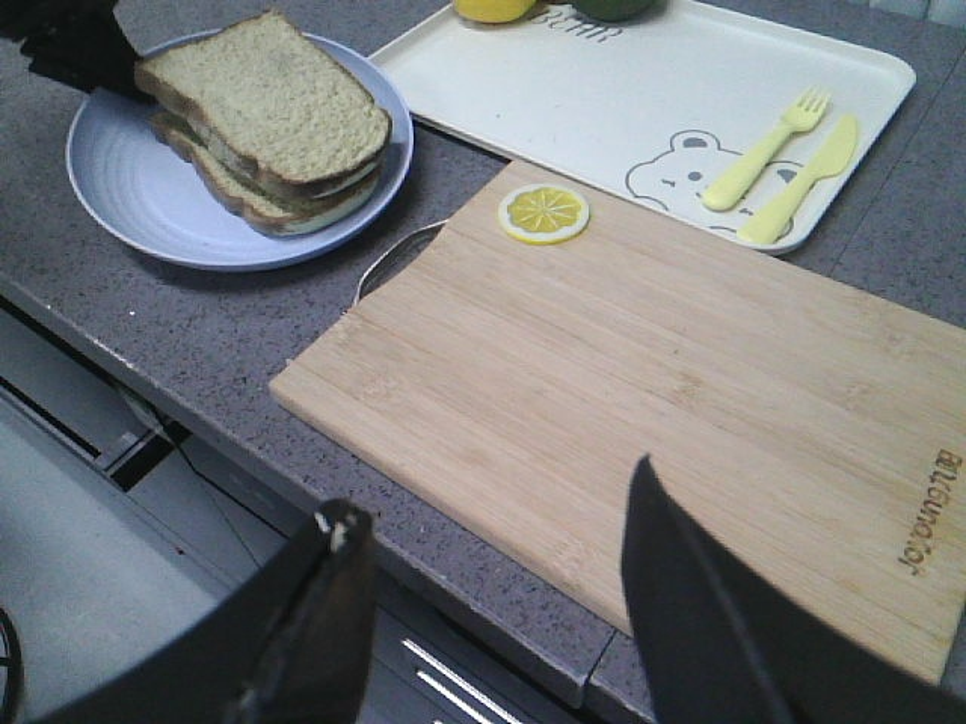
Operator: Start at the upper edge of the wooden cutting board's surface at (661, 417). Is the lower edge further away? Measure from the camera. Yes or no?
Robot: No
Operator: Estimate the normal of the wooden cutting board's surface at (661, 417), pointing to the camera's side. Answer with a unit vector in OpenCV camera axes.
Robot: x=-0.05, y=-0.63, z=-0.78
